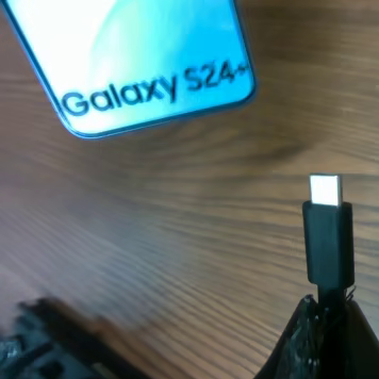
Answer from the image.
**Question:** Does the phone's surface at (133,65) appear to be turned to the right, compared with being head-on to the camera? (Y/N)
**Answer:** N

